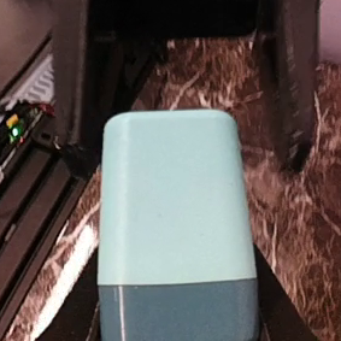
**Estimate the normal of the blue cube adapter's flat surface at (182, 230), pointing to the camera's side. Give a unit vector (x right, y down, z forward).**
x=0.02, y=-0.30, z=-0.95

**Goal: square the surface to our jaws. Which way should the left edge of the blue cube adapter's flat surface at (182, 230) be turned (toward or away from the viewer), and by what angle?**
turn it away from the viewer by 2°

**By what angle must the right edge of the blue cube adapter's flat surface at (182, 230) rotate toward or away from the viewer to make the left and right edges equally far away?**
turn it toward the viewer by 2°

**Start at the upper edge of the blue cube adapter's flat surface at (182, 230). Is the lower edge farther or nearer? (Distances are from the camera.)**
nearer

